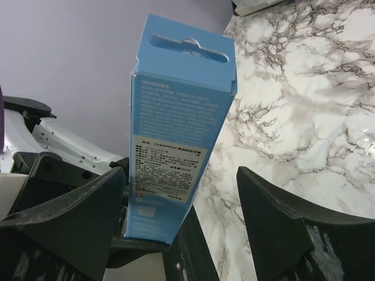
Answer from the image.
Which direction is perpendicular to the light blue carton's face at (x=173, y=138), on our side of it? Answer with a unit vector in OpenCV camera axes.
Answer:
x=-0.11, y=0.73, z=-0.68
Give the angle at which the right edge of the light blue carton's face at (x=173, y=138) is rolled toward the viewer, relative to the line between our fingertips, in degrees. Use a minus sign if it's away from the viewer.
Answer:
6
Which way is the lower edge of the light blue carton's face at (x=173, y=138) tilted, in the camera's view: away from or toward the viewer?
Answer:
away
